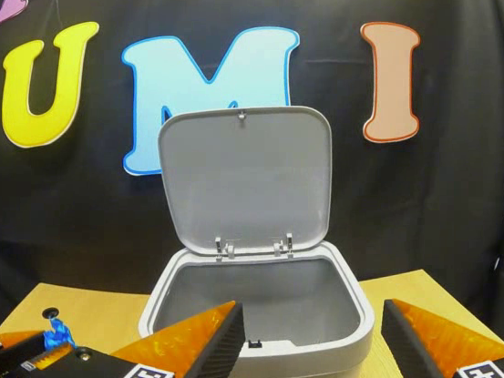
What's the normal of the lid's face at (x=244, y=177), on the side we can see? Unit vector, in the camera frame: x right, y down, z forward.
x=-0.01, y=0.39, z=-0.92
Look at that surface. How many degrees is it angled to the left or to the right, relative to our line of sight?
2° to the left
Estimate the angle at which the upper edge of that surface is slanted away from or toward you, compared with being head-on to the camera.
20° toward me
